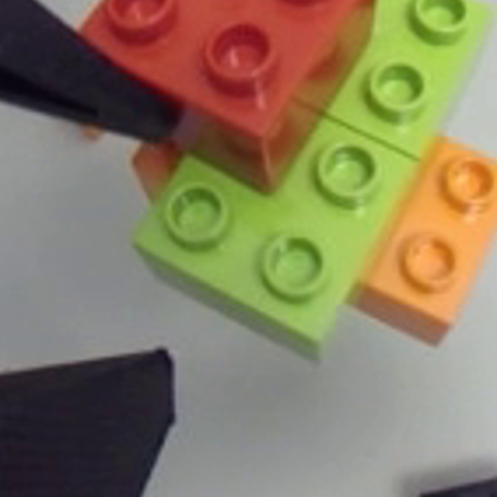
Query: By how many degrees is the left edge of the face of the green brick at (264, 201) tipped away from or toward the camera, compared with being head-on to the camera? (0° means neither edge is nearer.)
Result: Away by 6 deg
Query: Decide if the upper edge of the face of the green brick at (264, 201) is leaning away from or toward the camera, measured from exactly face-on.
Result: Away
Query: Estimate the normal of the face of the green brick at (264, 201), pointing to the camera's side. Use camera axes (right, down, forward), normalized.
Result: (-0.11, -0.30, -0.95)
